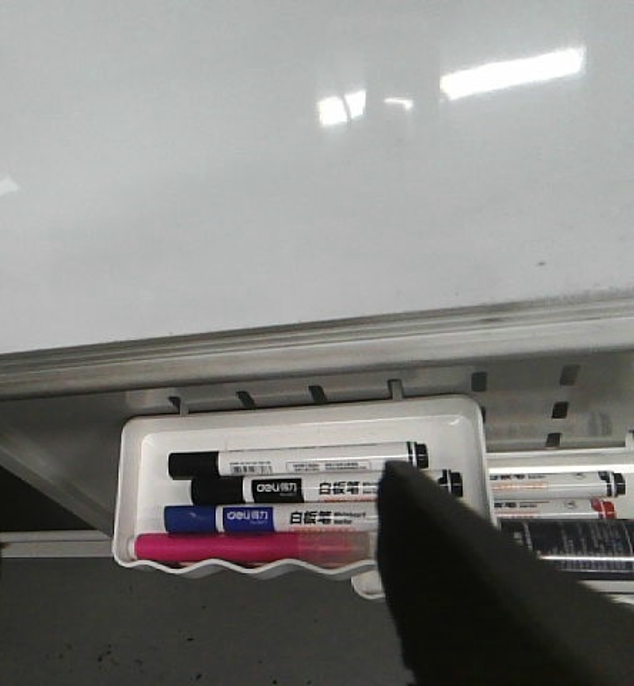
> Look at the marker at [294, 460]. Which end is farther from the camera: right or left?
Left.
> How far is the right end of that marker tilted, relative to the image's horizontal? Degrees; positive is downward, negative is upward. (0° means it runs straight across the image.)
-3
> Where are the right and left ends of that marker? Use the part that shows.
[427, 454] and [168, 466]
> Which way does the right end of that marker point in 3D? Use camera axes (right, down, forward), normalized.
x=0.98, y=-0.11, z=-0.17
